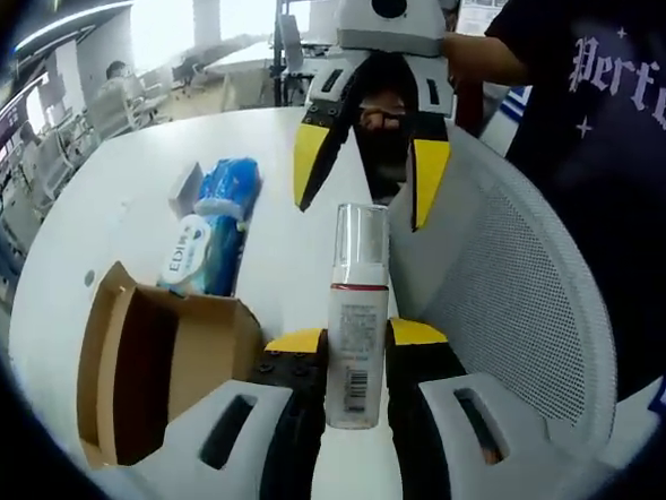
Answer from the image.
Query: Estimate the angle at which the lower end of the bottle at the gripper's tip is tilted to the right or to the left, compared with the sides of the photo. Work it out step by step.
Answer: Ends: lower column 350, row 428; upper column 362, row 205
Result: to the left by 3°
